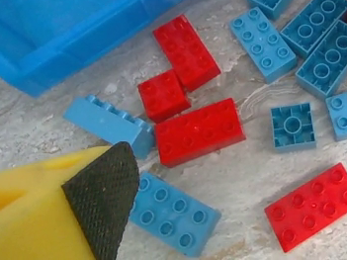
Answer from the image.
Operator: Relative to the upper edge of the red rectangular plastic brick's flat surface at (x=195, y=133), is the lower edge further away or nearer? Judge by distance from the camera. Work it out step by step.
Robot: Normal (right, down, forward): x=-0.30, y=-0.25, z=-0.92
Result: Nearer
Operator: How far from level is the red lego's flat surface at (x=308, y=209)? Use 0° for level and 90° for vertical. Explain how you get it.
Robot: Normal (right, down, forward): x=-0.34, y=-0.27, z=-0.90
Up: x=-0.33, y=-0.27, z=-0.90
Result: 0 degrees
